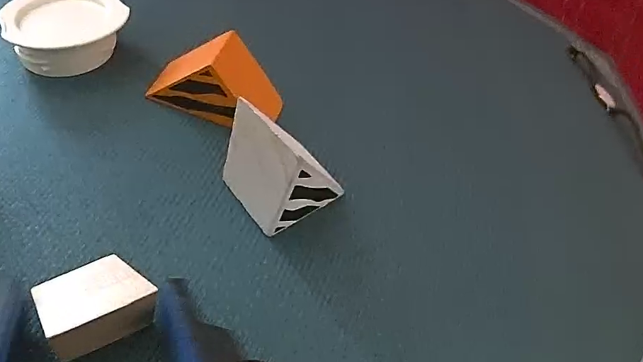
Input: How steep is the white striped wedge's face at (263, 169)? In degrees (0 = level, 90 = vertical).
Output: 87°
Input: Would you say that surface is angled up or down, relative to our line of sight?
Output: Down
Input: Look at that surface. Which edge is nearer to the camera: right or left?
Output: Right
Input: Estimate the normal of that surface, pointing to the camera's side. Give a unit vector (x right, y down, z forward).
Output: x=-0.66, y=0.34, z=-0.67
